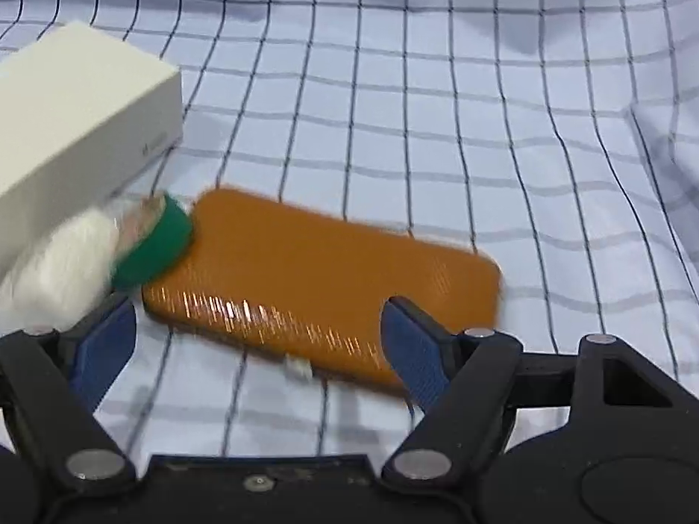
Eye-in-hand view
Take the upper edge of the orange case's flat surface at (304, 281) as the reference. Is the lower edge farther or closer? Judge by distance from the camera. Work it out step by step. Normal (right, down, forward): x=0.11, y=-0.58, z=-0.81
Result: closer
